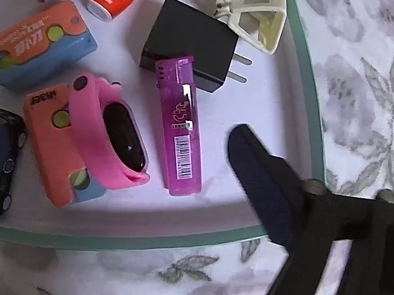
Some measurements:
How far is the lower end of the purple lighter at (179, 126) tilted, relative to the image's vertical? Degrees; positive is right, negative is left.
4

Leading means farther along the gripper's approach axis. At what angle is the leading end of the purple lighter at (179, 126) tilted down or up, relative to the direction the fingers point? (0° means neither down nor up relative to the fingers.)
74 degrees up

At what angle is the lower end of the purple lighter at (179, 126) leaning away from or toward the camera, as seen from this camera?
17 degrees away from the camera

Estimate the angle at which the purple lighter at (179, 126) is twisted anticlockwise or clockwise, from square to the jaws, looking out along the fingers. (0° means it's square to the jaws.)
7 degrees anticlockwise

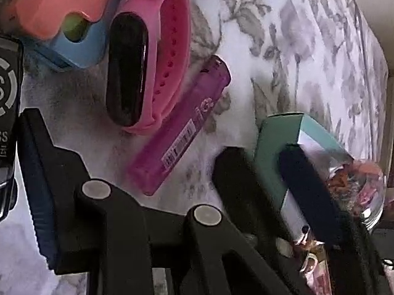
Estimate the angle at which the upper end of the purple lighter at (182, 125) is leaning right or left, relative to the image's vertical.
35 degrees right

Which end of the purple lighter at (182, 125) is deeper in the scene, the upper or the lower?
The upper end

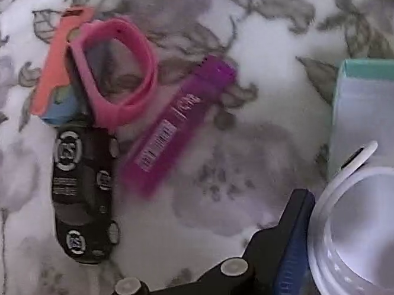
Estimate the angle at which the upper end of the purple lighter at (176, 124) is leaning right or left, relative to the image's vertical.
35 degrees right

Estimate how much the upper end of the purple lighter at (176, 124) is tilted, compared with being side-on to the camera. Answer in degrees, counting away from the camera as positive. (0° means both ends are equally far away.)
5

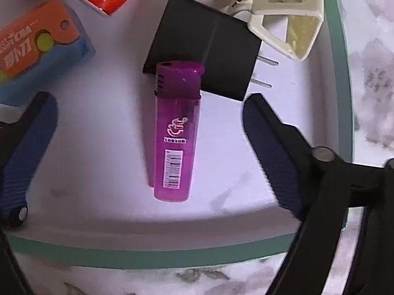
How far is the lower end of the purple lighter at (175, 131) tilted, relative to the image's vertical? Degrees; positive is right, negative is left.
-3

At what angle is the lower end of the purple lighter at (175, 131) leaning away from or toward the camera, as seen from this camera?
35 degrees away from the camera

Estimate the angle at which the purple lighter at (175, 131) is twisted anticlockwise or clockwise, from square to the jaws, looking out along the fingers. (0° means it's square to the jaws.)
0 degrees

